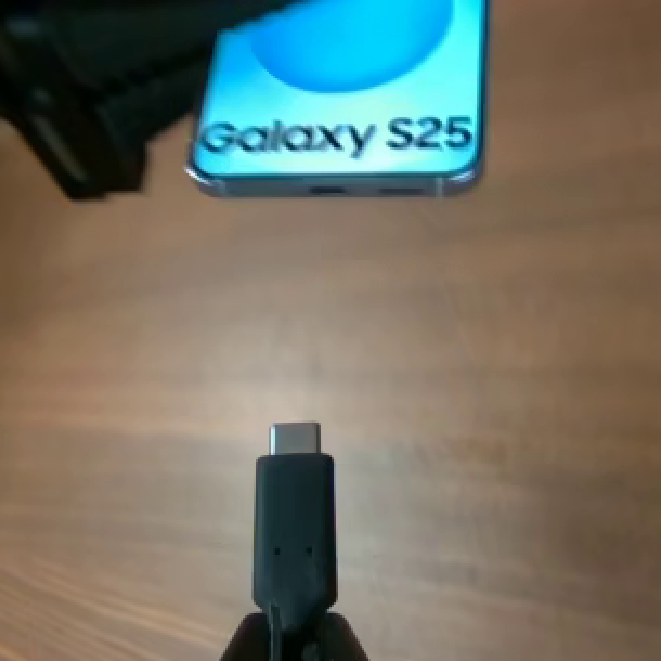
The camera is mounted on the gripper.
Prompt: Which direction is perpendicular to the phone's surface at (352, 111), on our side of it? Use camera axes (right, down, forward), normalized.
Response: [-0.15, -0.43, -0.89]

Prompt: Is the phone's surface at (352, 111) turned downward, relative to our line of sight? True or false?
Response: false

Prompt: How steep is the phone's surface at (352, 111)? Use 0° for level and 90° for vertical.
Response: 21 degrees

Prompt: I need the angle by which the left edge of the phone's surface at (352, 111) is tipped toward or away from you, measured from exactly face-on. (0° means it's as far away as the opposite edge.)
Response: 10 degrees away from me

